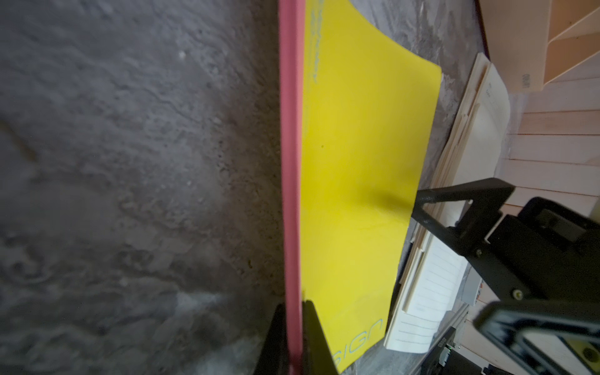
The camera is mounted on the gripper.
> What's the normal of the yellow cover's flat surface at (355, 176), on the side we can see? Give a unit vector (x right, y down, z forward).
x=0.65, y=0.18, z=-0.74
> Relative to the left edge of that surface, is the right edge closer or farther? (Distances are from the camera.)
farther
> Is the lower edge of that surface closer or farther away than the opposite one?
farther away
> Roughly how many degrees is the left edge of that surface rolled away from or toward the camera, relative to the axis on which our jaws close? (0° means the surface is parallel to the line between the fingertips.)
toward by 39 degrees
